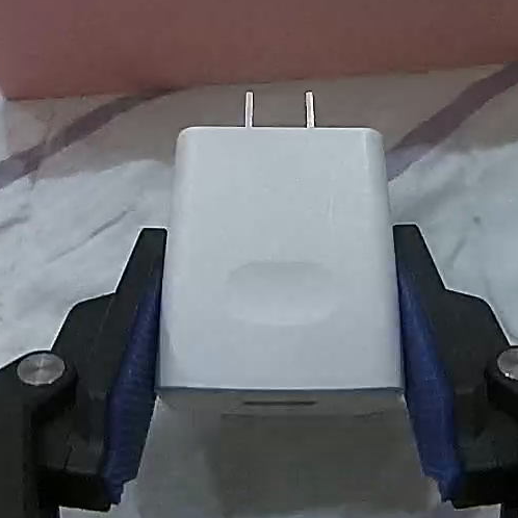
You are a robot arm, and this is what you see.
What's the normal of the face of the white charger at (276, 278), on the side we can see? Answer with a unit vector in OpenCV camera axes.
x=0.04, y=-0.38, z=-0.92
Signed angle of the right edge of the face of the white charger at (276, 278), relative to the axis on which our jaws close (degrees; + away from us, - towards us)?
2
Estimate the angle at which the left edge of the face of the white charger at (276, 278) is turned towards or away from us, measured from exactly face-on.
4 degrees towards us.
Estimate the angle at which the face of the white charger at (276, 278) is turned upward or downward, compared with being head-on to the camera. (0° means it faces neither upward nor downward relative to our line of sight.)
21 degrees upward.
